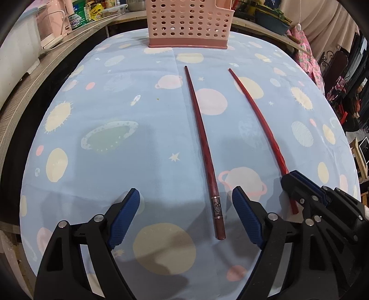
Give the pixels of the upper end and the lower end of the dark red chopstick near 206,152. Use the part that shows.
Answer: 185,66 and 221,239
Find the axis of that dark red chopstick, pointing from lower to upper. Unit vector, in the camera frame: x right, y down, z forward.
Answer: x=-0.13, y=-0.89, z=0.43
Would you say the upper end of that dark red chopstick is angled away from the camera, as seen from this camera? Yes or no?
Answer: yes
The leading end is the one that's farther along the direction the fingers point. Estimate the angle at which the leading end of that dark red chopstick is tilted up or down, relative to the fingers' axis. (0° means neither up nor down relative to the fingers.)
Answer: 49° up
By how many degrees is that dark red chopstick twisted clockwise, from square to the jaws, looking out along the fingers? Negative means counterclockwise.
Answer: -10
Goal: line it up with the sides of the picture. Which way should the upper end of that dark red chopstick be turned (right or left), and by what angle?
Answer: turn it 12° right
